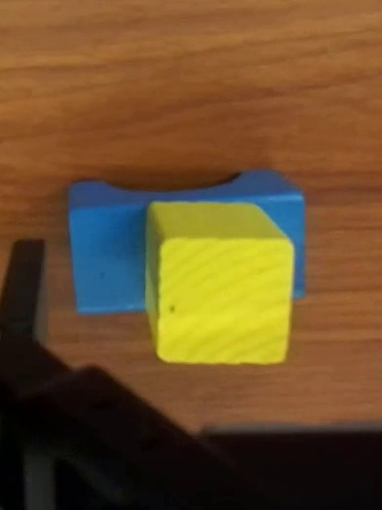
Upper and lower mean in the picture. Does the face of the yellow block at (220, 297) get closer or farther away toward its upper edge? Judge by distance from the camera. closer
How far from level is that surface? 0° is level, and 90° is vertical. 4°
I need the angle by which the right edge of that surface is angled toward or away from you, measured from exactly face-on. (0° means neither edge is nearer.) away from me by 6°
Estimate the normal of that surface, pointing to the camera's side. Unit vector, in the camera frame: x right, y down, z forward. x=0.06, y=0.29, z=-0.96
